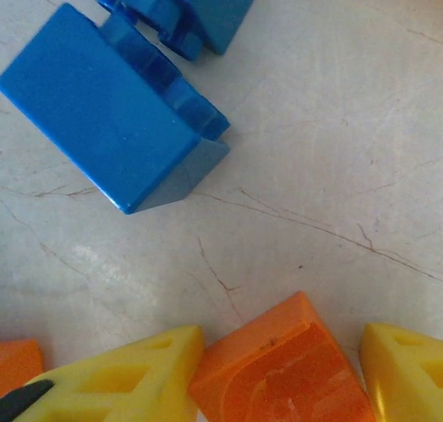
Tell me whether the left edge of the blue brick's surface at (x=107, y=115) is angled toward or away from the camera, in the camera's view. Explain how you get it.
Normal (right, down, forward): x=-0.18, y=0.10, z=-0.98
Result: Away from the camera.

